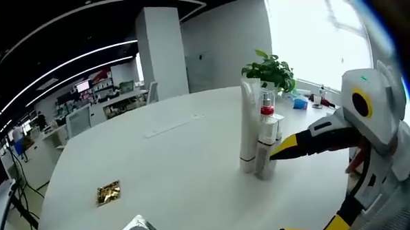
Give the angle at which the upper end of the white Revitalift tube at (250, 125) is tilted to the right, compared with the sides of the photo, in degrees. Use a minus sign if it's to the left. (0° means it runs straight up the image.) 4
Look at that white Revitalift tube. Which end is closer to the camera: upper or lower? Upper.
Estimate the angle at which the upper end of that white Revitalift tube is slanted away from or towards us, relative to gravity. Away by 2 degrees.
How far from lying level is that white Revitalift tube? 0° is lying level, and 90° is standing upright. 88 degrees.
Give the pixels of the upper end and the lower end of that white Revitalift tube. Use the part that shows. (251, 78) and (245, 172)
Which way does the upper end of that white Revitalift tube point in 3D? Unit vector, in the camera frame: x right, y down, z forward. [-0.06, -0.96, -0.28]
